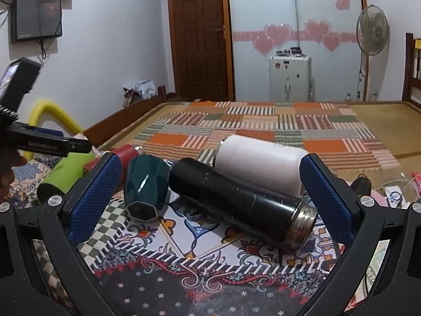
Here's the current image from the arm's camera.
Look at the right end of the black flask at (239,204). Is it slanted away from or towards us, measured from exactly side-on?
towards
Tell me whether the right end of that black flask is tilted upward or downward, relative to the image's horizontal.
down
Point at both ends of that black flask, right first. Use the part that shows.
(310,234) and (171,168)
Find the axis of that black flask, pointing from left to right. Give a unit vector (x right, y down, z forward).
(0.73, 0.31, -0.61)
